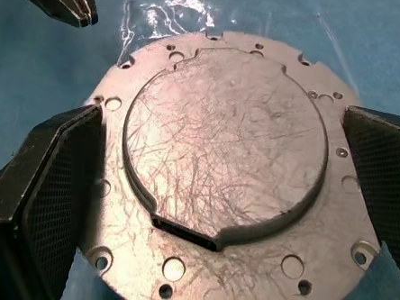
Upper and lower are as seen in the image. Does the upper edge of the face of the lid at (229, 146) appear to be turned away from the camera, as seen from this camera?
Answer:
Yes.
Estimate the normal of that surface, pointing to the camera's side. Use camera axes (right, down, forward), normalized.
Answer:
x=0.03, y=-0.52, z=-0.85
